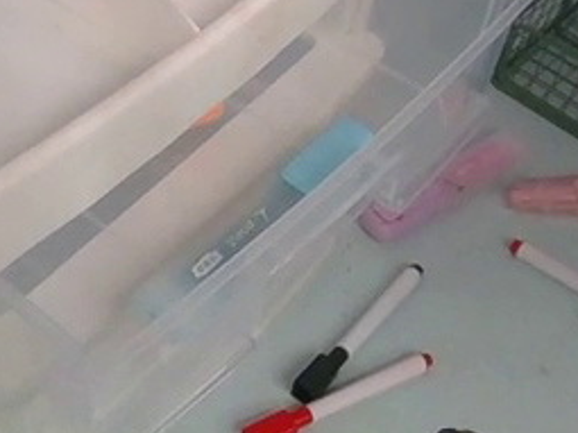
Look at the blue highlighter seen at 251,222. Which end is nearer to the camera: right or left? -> The left end.
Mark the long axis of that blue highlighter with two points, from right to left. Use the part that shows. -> 365,123 and 142,318
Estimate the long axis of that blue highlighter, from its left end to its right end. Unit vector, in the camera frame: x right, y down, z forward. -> (0.66, -0.59, 0.46)
